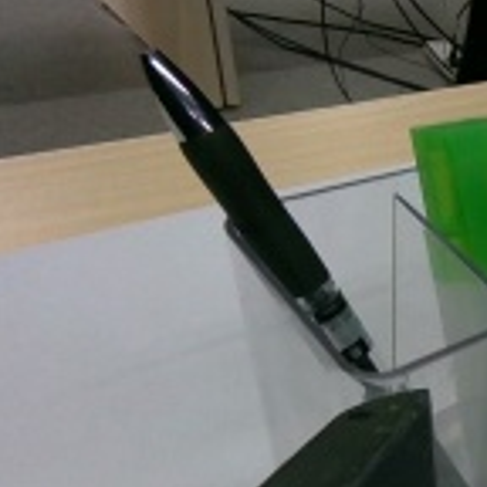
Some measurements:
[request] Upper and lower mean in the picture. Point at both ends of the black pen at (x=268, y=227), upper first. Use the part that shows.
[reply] (x=142, y=54) and (x=372, y=370)
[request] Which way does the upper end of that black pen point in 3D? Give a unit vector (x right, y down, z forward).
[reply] x=-0.54, y=-0.81, z=-0.24
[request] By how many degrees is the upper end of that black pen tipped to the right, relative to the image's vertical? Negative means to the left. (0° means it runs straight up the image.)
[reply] -36
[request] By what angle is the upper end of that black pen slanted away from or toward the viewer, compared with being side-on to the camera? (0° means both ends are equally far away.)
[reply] 15° toward the viewer
